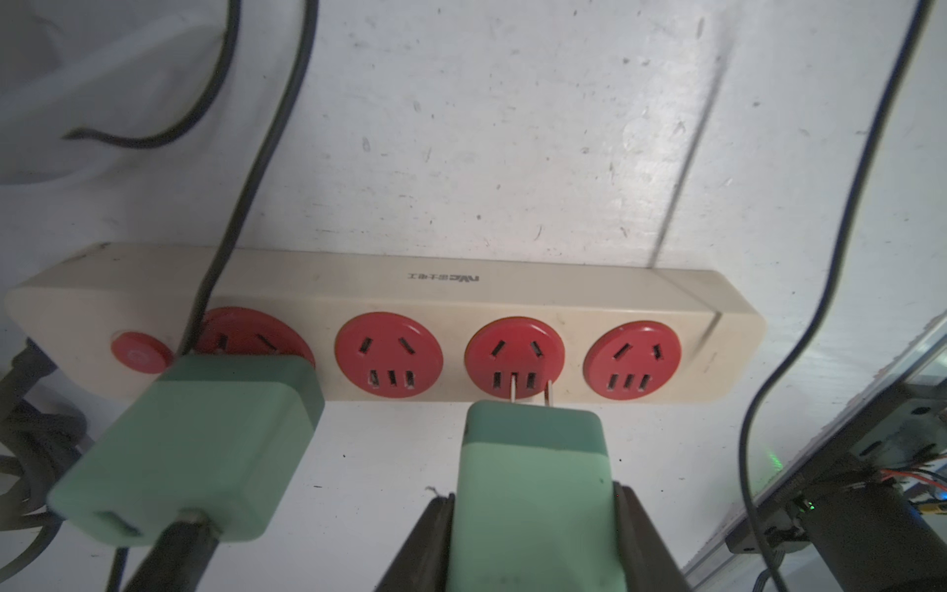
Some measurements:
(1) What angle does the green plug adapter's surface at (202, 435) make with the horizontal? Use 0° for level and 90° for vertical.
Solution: 90°
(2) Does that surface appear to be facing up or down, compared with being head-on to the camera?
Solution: up
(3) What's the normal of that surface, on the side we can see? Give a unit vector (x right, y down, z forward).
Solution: (0.09, -0.82, -0.57)
